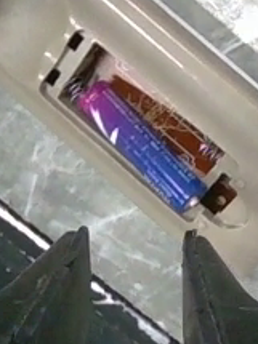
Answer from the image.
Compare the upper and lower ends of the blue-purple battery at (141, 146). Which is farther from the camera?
Upper
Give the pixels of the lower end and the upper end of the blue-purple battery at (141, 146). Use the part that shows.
(195, 205) and (87, 87)
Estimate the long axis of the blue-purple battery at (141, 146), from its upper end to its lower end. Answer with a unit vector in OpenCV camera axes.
x=0.64, y=0.72, z=-0.28
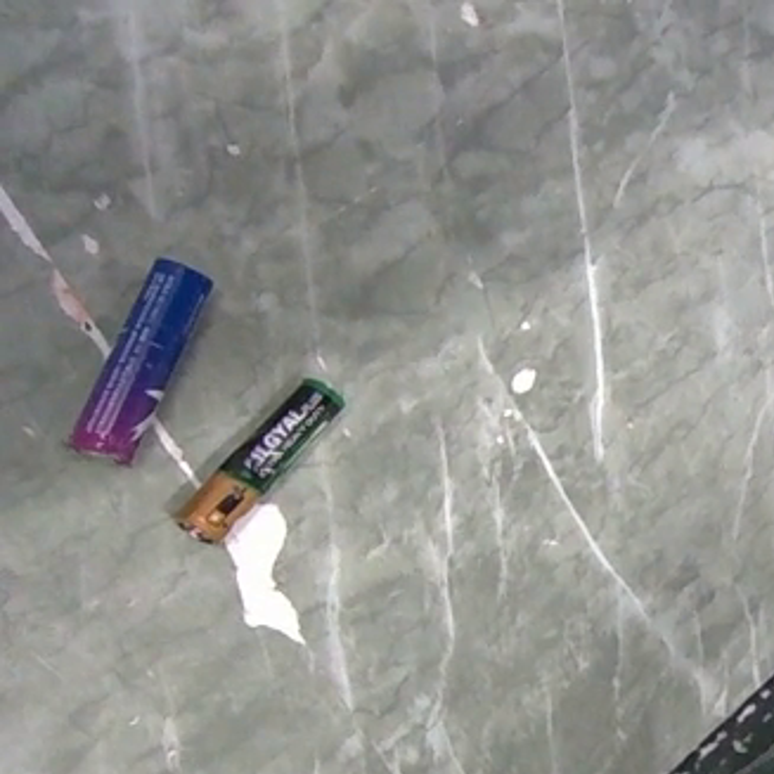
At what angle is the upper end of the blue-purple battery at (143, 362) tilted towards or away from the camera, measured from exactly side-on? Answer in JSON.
{"direction": "away", "degrees": 13}
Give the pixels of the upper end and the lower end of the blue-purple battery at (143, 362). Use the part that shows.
(188, 268) and (97, 457)
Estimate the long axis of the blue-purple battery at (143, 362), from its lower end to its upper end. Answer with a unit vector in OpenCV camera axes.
x=0.35, y=-0.90, z=0.27
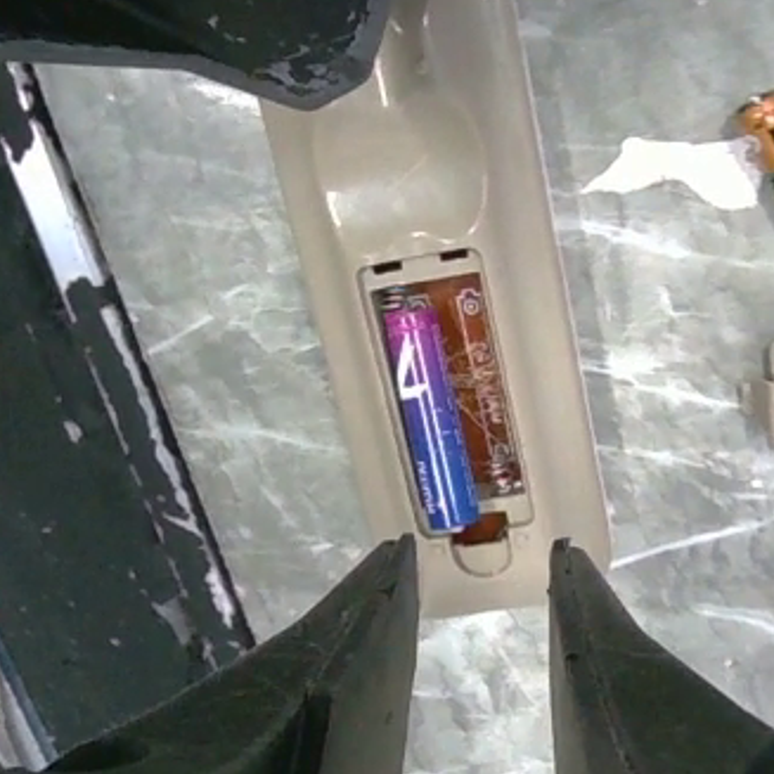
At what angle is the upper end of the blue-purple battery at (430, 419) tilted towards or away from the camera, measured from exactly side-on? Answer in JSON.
{"direction": "towards", "degrees": 3}
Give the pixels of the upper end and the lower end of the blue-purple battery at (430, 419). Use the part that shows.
(404, 307) and (457, 531)
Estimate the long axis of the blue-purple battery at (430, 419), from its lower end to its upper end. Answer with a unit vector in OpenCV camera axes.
x=-0.23, y=-0.97, z=-0.01
